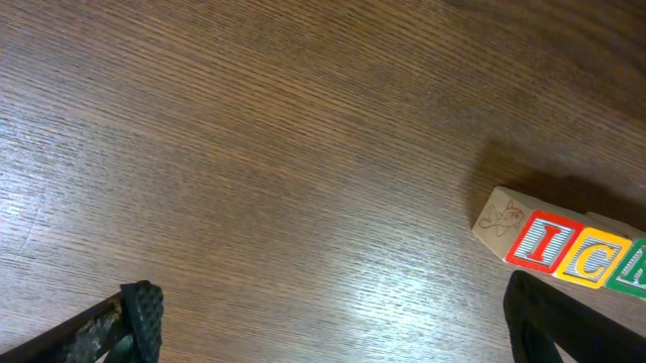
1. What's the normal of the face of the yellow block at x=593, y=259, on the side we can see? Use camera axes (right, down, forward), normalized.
(0.07, 0.33, -0.94)
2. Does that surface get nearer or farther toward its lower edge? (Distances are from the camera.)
Farther.
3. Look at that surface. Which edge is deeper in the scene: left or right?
Right.
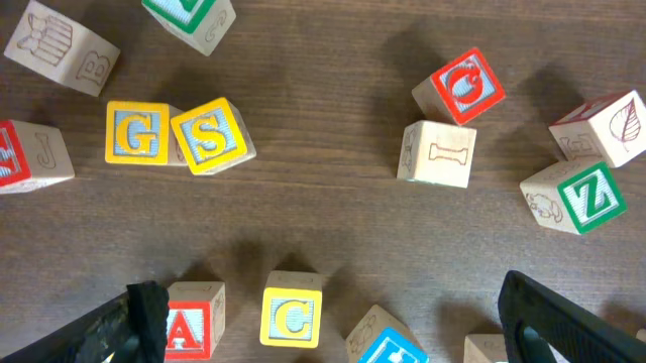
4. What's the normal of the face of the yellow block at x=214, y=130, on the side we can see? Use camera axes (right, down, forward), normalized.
(0.05, 0.03, -1.00)
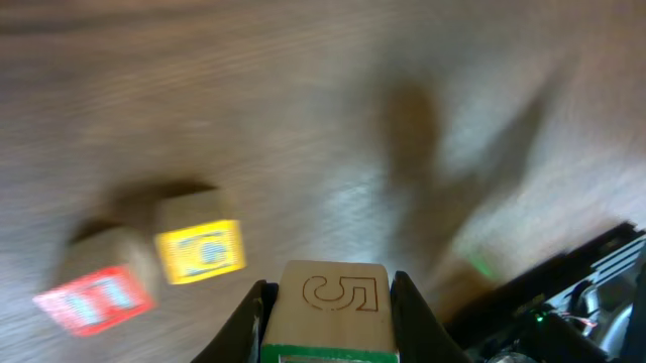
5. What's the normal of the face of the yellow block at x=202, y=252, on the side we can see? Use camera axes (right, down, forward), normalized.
(0.40, 0.44, -0.80)
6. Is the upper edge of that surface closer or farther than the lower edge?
Closer.
